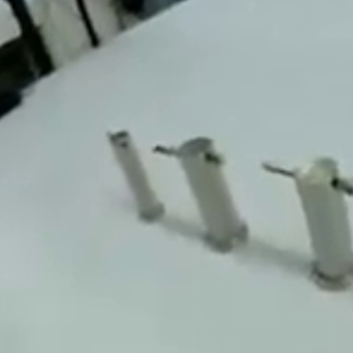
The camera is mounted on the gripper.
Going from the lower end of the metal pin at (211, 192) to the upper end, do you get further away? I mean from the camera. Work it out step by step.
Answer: Ends: upper (191, 134); lower (232, 249)
Axis, lower to upper (right, down, forward): x=-0.32, y=-0.82, z=-0.48
Result: no
